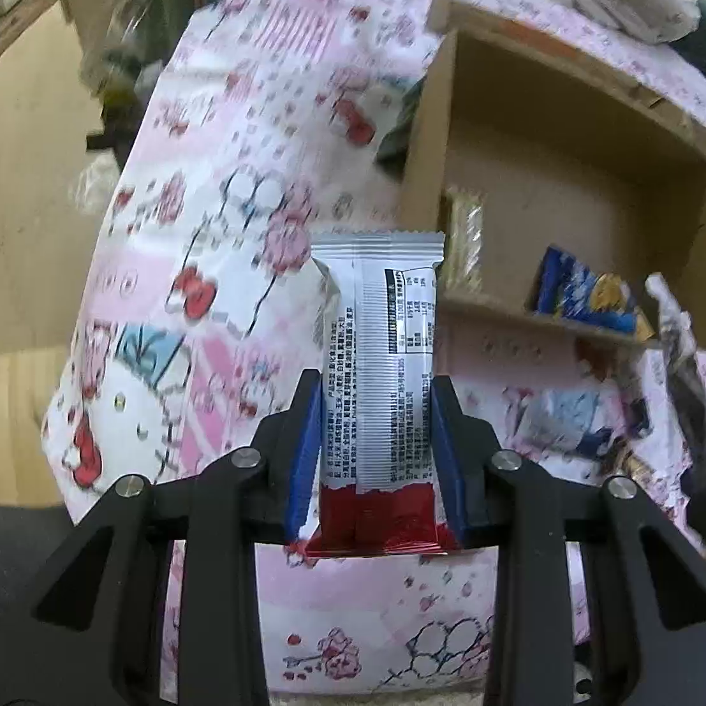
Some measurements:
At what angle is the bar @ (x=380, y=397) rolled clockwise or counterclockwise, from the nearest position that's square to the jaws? 2° CW
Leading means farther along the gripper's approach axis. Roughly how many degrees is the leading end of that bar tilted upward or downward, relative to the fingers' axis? 61° up
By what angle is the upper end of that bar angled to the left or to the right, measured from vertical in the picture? 2° right
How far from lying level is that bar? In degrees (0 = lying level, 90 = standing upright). 11°
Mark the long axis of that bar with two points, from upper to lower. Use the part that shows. (x=384, y=231) and (x=375, y=561)
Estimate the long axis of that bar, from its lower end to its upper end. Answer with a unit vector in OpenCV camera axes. x=0.04, y=-1.00, z=0.06
